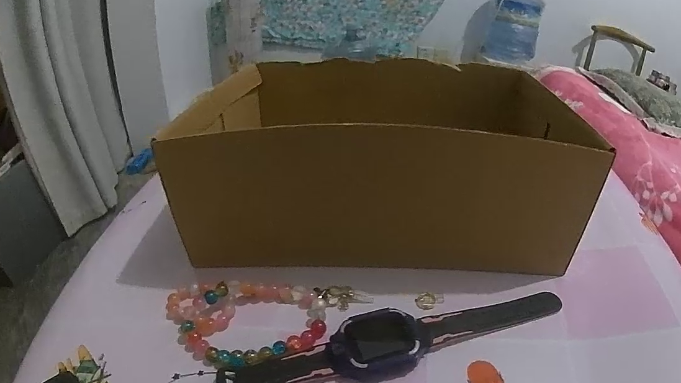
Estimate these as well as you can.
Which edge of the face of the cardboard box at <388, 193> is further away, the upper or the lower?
lower

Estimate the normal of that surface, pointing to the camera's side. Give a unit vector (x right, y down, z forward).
[-0.12, 0.55, -0.83]

